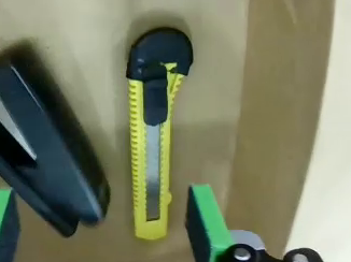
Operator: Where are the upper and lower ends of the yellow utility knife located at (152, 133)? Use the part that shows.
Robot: (152, 27) and (149, 239)
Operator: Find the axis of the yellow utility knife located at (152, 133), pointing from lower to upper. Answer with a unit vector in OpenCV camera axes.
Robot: (0.04, -0.86, -0.51)
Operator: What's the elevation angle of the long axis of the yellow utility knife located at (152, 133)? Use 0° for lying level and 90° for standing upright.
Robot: 5°
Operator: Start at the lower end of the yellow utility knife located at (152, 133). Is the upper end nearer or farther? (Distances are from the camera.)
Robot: nearer
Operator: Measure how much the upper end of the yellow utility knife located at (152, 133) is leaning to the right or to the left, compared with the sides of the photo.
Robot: 1° to the right
